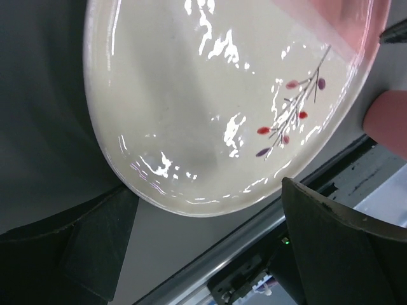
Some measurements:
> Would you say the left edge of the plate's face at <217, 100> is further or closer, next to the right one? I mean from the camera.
closer
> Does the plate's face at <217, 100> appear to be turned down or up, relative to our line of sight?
down
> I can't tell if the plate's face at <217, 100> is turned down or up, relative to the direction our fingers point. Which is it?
up
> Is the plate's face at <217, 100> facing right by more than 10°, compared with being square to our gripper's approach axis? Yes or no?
yes
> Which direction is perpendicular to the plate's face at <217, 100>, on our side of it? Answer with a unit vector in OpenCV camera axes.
(0.52, 0.46, -0.72)
